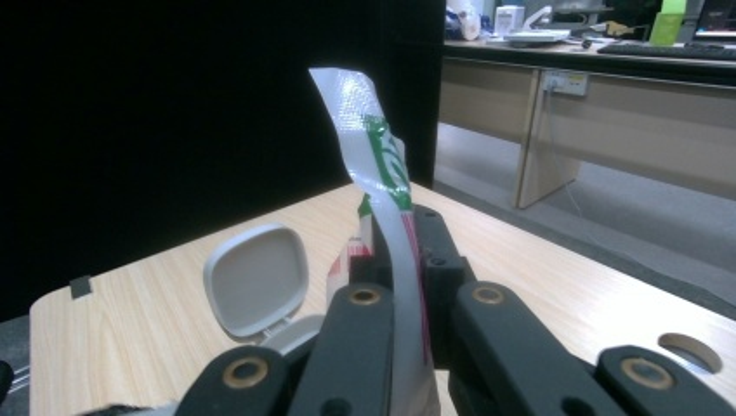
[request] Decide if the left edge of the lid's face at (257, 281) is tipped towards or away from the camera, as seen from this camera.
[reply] towards
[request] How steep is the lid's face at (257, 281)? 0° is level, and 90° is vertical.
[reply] 88°
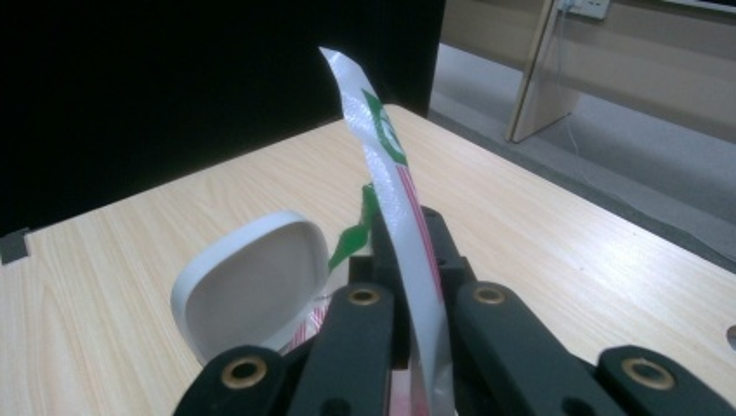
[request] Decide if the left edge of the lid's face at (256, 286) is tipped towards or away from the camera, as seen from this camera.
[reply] towards
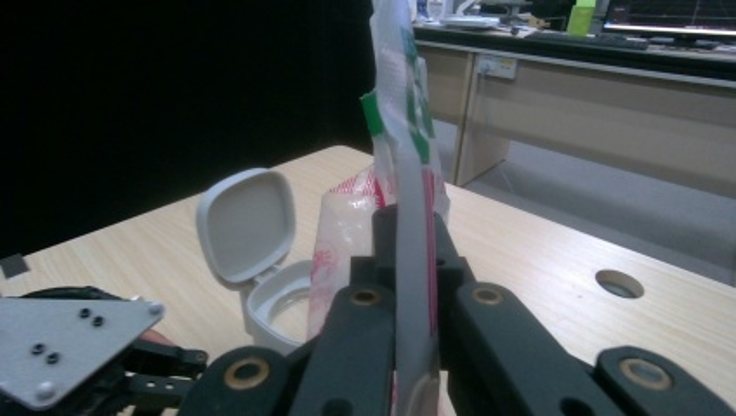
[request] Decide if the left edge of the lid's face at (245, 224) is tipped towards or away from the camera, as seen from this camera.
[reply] towards
